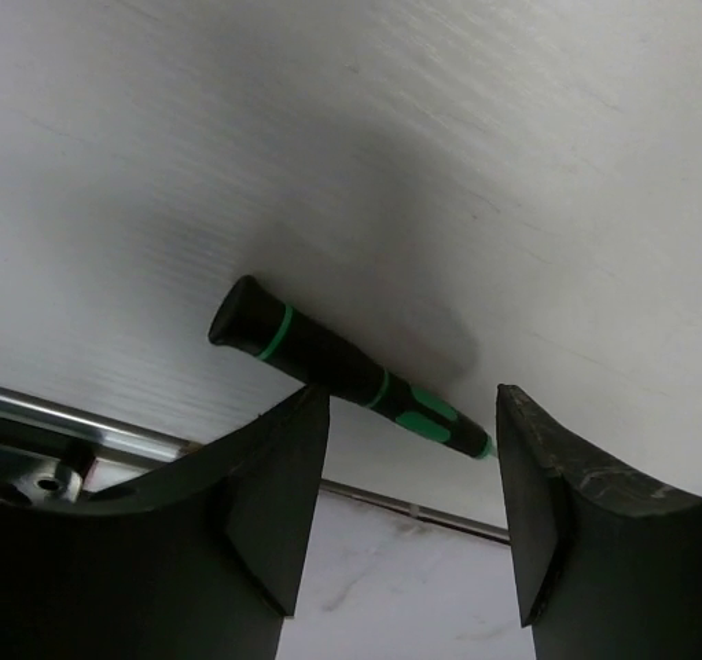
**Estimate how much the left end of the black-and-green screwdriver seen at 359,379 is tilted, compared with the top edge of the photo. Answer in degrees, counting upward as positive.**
29

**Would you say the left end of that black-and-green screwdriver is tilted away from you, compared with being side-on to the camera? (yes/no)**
No

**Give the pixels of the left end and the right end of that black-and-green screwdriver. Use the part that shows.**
221,304 and 493,451

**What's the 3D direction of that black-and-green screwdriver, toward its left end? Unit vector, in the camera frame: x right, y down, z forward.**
(-0.77, -0.47, -0.43)

